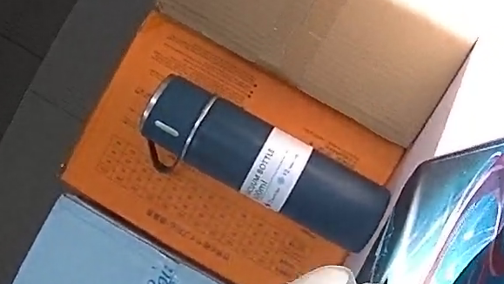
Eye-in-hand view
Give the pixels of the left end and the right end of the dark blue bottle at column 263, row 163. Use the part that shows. column 149, row 99 and column 377, row 226
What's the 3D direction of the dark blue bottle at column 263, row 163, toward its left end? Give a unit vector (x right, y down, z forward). (-0.87, -0.49, 0.03)
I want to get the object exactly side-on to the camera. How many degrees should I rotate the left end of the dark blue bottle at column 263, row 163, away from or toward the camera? 0 deg
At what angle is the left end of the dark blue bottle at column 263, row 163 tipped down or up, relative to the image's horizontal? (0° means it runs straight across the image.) 29 deg up
